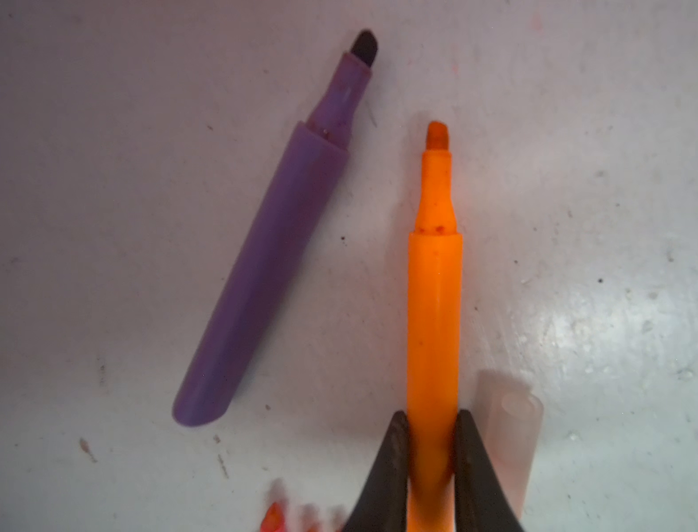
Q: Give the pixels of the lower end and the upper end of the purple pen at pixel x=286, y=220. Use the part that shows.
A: x=189, y=426 and x=374, y=34
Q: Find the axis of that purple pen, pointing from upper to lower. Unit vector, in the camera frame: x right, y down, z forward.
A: (-0.45, 0.83, 0.33)
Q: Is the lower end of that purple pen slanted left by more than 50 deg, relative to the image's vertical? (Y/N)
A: N
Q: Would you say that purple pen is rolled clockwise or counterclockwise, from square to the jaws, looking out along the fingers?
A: Clockwise
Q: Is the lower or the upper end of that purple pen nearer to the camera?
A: The upper end
